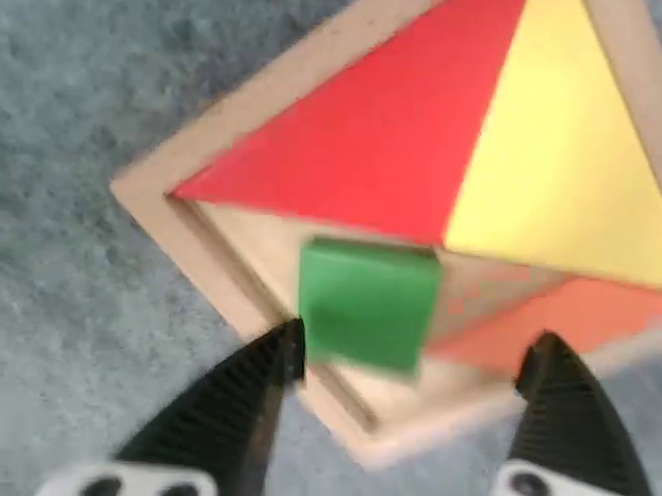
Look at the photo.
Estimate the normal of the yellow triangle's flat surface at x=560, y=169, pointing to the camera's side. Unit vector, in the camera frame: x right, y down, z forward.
x=-0.01, y=0.46, z=-0.89
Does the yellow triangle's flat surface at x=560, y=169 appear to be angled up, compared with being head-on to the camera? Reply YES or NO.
NO
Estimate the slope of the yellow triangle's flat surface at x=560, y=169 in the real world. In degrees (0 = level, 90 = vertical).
2°
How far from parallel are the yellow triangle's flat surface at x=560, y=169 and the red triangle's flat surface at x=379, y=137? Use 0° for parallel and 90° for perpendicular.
2°
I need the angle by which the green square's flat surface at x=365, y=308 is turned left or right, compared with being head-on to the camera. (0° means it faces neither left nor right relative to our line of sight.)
2° left
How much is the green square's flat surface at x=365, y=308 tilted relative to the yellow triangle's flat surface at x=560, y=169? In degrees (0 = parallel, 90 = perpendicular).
4°
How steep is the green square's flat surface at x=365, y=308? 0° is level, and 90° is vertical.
6°
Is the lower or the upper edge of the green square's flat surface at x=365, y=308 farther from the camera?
lower
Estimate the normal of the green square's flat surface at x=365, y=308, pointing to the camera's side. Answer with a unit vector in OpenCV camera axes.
x=-0.09, y=0.46, z=-0.88
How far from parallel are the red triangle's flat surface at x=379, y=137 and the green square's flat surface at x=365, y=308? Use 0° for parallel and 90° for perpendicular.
5°
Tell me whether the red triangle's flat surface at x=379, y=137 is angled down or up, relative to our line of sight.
down
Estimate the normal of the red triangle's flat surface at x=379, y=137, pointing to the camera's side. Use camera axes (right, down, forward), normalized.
x=-0.02, y=0.42, z=-0.91
